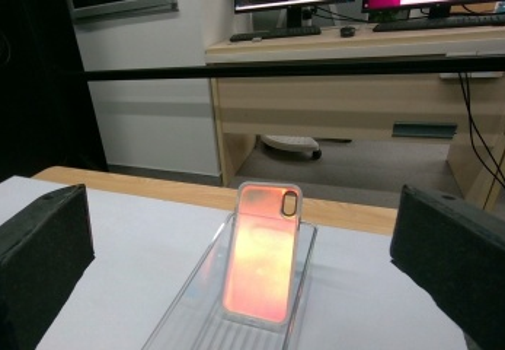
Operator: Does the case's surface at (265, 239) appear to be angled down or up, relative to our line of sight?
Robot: Up.
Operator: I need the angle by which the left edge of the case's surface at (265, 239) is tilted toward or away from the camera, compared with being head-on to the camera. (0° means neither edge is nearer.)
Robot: 8° away.
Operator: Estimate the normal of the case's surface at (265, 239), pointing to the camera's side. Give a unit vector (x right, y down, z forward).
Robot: [-0.17, -0.37, -0.91]
